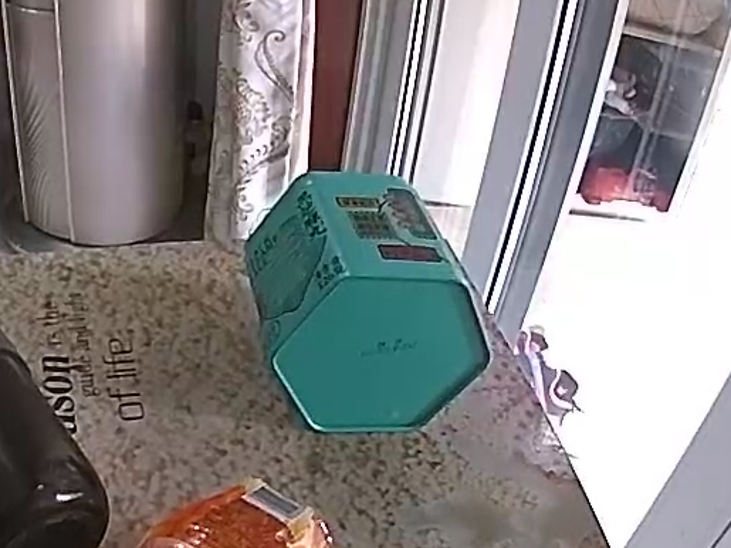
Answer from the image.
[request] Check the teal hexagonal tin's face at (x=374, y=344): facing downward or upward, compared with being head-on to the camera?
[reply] Downward.
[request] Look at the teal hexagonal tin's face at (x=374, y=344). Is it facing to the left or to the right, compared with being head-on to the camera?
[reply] To the right.
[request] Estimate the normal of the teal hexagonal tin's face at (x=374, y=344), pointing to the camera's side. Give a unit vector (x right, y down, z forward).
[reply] [0.26, 0.61, -0.75]
